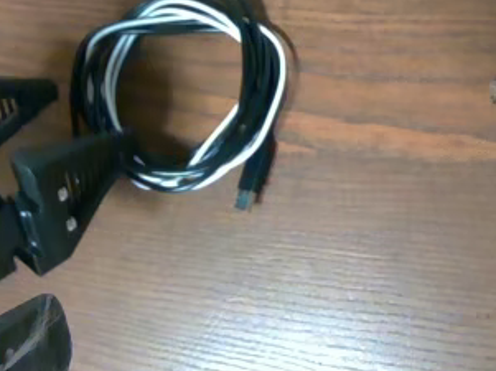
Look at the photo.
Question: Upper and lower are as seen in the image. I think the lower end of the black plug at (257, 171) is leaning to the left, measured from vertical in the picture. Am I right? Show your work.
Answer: Ends: lower (240, 210); upper (274, 134)
Result: Yep.

